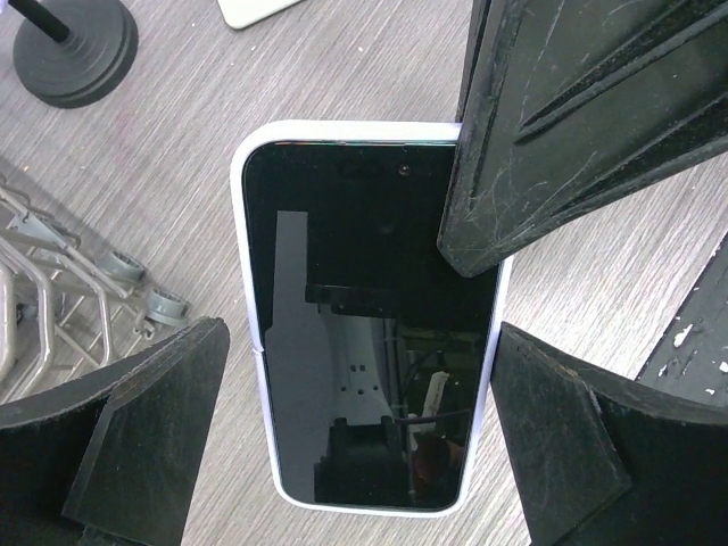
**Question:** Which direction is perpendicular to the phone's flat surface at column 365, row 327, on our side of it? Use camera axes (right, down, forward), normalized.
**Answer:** (-0.09, 0.45, -0.89)

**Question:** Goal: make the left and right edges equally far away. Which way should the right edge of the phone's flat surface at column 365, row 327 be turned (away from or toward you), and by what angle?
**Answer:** turn it away from me by 6°

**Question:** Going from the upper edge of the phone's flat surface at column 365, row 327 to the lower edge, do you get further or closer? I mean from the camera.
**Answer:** further

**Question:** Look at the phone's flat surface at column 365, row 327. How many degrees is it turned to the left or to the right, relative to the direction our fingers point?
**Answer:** left by 6°

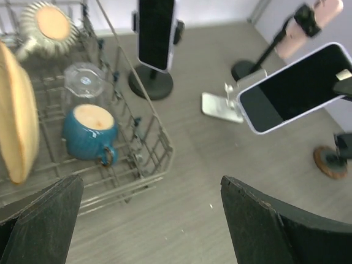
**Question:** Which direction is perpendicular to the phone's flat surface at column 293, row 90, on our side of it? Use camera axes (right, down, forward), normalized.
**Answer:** (-0.36, -0.07, -0.93)

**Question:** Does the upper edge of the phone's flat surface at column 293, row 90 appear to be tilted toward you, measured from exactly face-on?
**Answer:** no

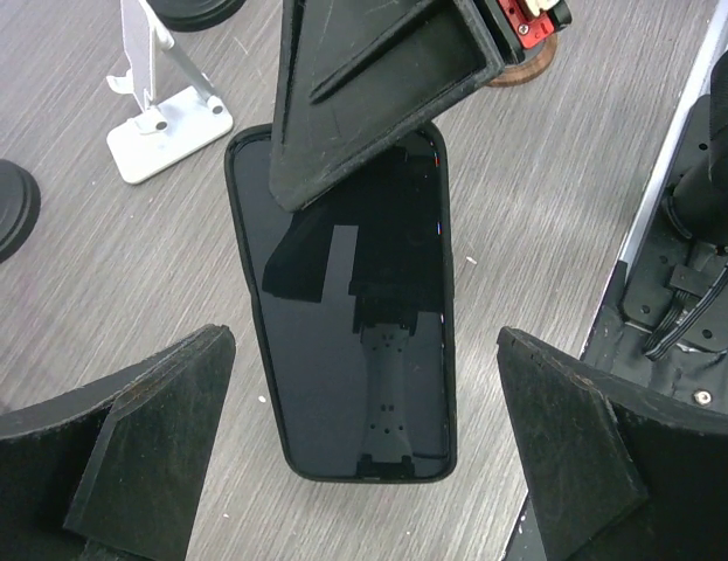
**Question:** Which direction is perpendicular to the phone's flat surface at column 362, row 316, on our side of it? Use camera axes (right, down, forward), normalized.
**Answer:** (-0.12, 0.33, -0.94)

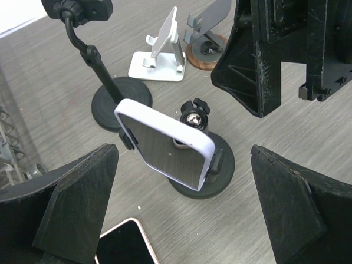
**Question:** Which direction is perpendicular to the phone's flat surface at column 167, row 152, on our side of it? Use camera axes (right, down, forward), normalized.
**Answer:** (-0.47, 0.82, -0.33)

